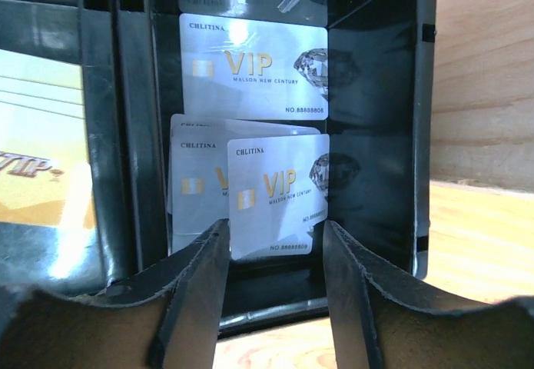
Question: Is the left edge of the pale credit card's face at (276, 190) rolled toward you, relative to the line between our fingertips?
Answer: yes

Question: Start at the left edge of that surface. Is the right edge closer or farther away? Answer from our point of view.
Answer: farther away

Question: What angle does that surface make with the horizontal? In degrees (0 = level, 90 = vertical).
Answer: 8 degrees

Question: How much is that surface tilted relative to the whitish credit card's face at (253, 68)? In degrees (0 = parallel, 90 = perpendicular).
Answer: 9 degrees

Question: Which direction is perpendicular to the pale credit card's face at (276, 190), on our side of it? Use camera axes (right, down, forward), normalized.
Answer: x=0.41, y=0.05, z=-0.91

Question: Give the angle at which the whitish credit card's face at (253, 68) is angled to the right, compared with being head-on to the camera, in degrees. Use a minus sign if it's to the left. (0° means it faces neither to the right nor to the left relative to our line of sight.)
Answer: 15

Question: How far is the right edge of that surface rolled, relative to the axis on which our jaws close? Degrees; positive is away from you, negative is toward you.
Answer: 18

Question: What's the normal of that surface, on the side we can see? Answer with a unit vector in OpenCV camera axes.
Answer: x=0.28, y=0.12, z=-0.95

